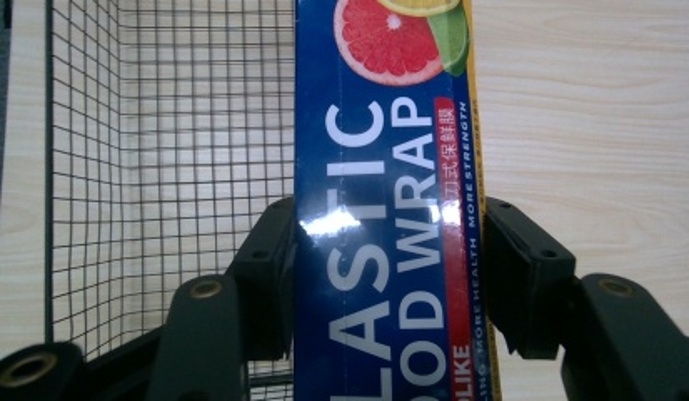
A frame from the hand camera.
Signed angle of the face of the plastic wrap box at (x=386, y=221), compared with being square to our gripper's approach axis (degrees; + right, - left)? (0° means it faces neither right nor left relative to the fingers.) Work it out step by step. Normal (right, down, forward): [-0.05, -0.14, -0.99]
Fingers: [0.02, -0.30, 0.95]
Result: -1
